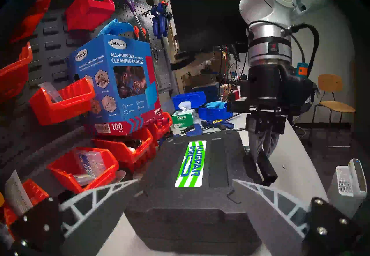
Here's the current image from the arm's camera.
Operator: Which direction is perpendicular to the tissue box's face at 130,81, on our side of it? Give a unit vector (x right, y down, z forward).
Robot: (0.92, 0.00, -0.40)
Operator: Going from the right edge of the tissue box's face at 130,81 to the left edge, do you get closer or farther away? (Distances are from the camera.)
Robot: closer
